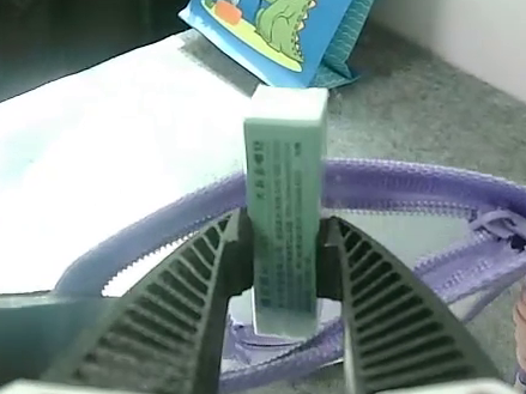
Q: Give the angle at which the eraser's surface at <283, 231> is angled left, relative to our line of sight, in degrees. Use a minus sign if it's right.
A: 15
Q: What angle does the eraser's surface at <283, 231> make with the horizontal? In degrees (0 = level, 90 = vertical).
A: 75°
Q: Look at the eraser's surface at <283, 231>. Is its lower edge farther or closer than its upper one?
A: farther
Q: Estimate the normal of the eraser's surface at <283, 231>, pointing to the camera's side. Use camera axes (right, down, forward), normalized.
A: [-0.24, 0.53, -0.81]
